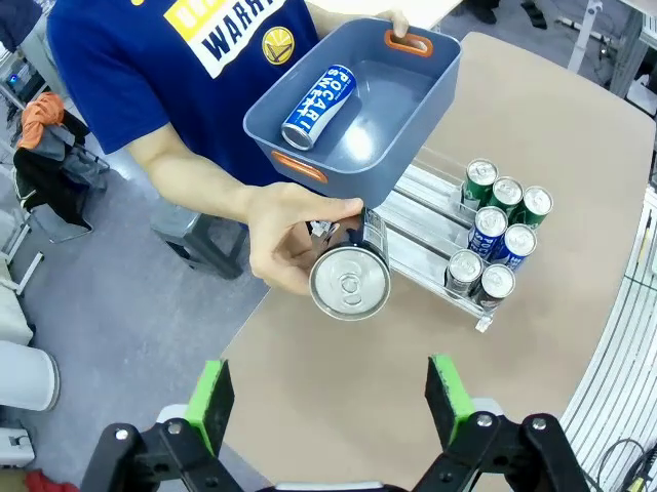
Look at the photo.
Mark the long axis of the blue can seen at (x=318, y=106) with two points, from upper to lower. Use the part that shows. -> (x=348, y=69) and (x=289, y=144)
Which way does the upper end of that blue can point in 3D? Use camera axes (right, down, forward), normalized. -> x=0.51, y=-0.83, z=0.23
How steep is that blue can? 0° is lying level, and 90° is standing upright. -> 1°
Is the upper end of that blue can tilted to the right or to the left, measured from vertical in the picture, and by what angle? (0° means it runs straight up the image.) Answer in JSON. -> {"direction": "right", "degrees": 38}
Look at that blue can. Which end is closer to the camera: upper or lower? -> lower
